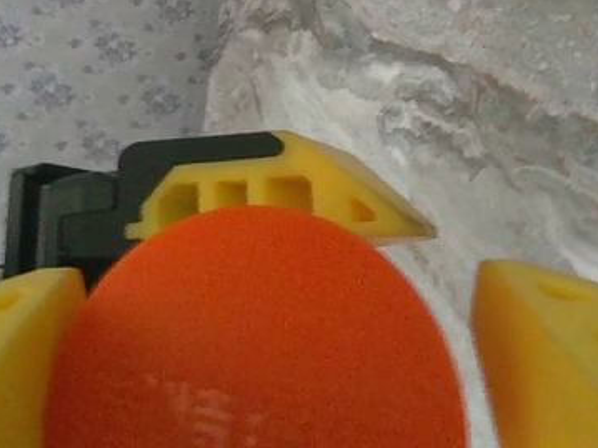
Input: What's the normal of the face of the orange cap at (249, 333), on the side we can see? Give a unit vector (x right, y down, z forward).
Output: (-0.11, -0.21, -0.97)
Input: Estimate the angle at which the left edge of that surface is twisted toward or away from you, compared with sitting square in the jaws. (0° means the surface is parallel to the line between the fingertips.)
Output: 7° away from me
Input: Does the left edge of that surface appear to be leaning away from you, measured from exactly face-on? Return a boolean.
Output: true
